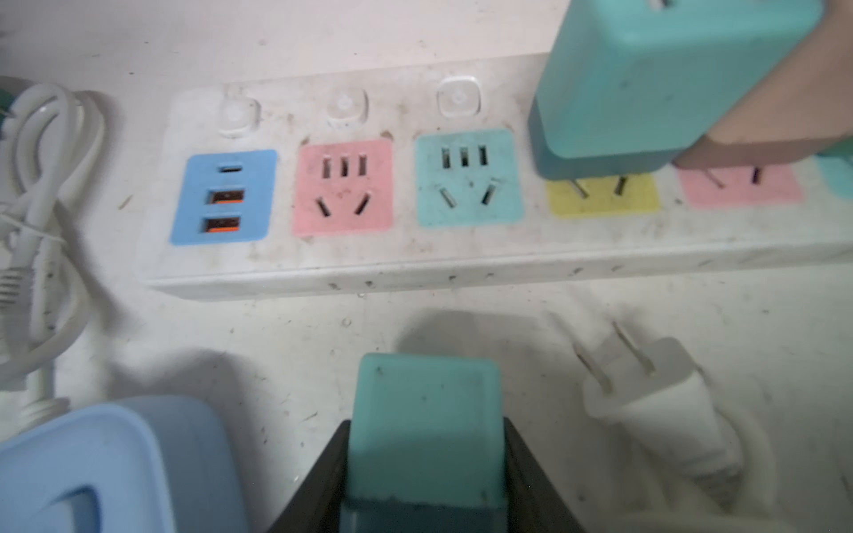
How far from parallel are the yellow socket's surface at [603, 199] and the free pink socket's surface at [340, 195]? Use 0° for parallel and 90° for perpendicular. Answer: 1°
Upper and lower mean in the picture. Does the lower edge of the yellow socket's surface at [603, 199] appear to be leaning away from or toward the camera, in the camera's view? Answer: Toward
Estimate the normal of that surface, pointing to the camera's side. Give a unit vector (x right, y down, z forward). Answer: [-0.06, -0.28, -0.96]
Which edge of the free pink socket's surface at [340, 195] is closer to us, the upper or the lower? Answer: Lower
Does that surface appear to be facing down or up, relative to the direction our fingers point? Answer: Up
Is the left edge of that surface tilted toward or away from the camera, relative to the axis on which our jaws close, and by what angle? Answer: Away by 4°
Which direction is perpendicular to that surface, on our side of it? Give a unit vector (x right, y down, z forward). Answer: [-0.06, -0.29, -0.95]
